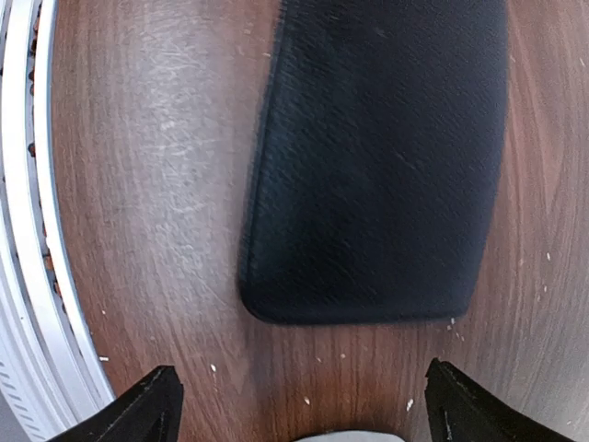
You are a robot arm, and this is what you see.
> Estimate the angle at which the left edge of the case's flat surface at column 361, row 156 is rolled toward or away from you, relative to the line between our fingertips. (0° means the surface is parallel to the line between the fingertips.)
toward by 4 deg
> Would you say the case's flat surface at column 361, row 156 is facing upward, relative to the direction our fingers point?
yep
